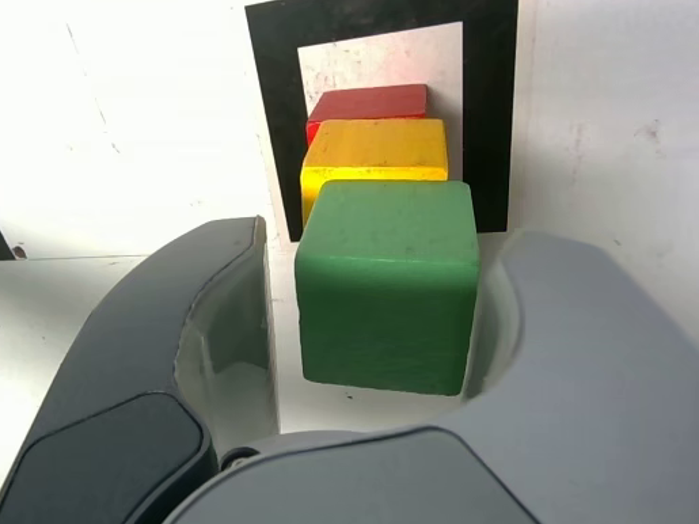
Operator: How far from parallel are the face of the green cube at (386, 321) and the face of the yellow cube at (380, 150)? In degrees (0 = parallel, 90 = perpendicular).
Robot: 84°
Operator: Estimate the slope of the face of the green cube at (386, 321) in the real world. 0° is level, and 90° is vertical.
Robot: 5°
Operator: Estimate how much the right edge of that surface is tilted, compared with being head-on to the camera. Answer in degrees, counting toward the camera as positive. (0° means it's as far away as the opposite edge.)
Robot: 6
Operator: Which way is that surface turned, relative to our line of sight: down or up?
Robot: down
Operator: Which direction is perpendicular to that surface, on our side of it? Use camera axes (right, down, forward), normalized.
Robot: [-0.14, 0.48, -0.87]
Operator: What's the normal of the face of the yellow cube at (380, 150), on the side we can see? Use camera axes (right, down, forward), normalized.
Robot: [-0.03, -0.82, -0.57]
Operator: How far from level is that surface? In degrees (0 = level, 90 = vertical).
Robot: 88°
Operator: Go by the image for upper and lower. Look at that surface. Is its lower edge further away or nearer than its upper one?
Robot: nearer
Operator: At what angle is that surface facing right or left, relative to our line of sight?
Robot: left by 2°
